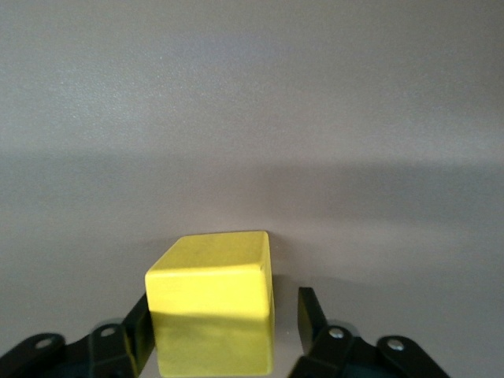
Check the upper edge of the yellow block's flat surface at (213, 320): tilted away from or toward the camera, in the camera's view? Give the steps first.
Normal (right, down, forward): (-0.03, 0.19, -0.98)
Result: toward the camera
